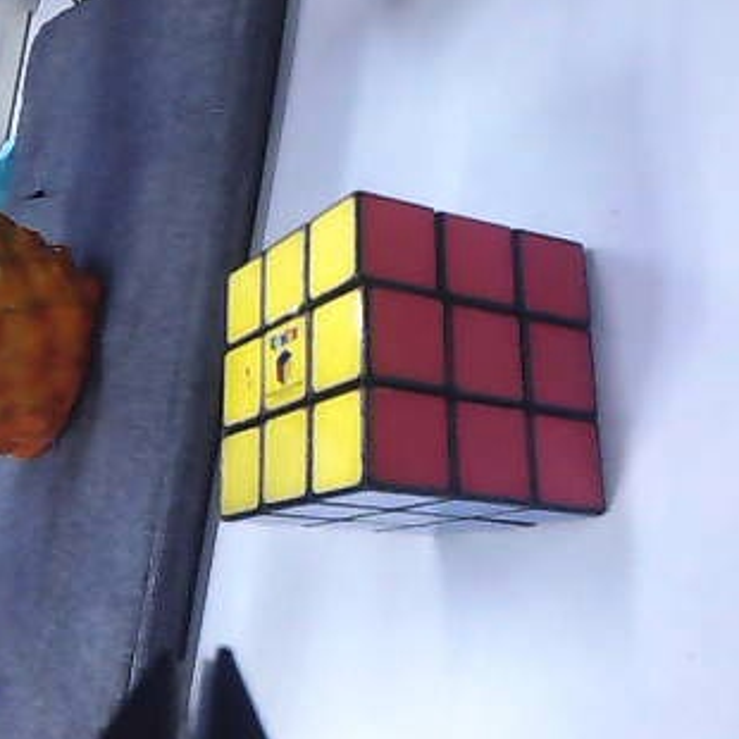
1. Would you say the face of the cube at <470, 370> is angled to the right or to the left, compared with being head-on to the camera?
to the right
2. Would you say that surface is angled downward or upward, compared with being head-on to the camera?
upward
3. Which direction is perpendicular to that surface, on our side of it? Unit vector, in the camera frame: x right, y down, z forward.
[0.53, -0.18, -0.83]
